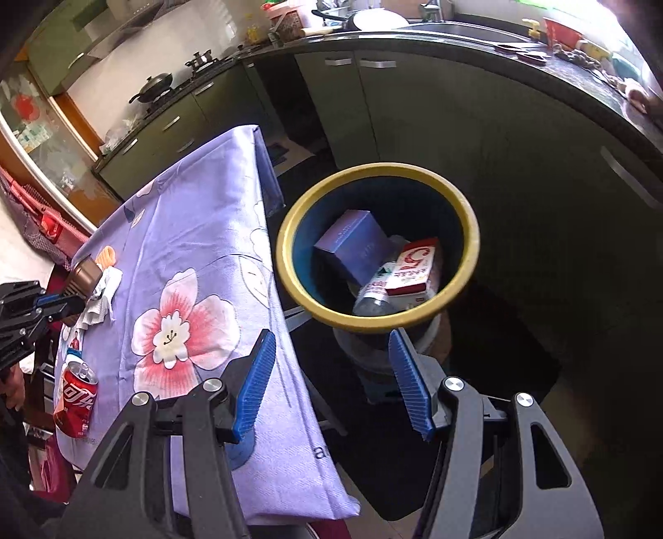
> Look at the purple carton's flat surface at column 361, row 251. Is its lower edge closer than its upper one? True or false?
false
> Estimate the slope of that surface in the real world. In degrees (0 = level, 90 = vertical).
63°
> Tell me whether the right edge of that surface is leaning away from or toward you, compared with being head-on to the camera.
away from me
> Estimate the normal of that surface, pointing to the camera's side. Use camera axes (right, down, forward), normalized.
x=0.48, y=0.23, z=-0.85
